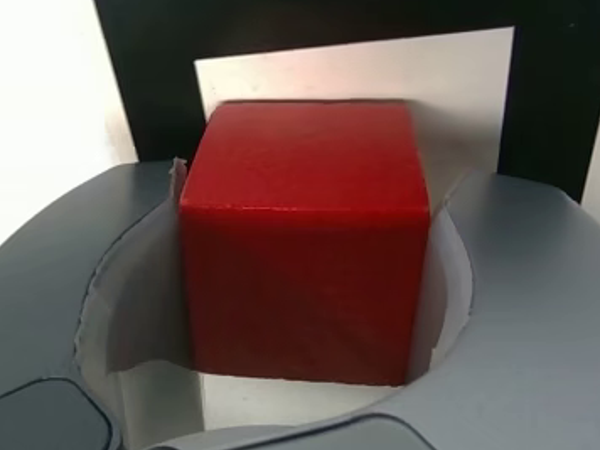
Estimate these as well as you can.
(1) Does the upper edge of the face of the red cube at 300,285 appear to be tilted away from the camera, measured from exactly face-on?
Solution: nope
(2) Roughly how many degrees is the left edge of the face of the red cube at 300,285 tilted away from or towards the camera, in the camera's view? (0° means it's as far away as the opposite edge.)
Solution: away from the camera by 5 degrees
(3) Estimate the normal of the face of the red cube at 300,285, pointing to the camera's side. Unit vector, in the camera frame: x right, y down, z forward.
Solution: x=-0.06, y=0.51, z=-0.86
